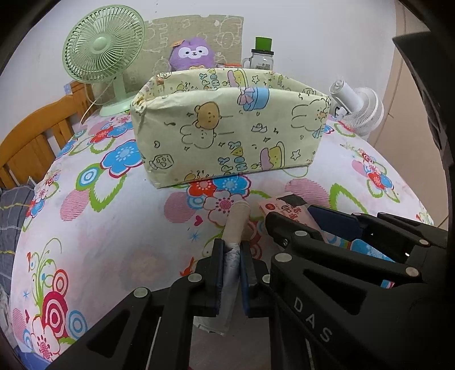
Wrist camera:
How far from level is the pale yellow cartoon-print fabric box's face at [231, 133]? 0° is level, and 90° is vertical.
87°.
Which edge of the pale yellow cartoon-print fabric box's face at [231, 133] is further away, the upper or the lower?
Lower.
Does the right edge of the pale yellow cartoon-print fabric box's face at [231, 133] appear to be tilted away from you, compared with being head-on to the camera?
Yes.
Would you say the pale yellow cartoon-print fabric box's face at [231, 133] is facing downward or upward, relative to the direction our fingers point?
Down.
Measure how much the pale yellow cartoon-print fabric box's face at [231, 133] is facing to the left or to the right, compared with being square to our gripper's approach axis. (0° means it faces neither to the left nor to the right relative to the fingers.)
Right by 20°.
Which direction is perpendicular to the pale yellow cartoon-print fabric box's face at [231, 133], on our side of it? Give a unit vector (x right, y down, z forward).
(0.27, 0.71, -0.65)
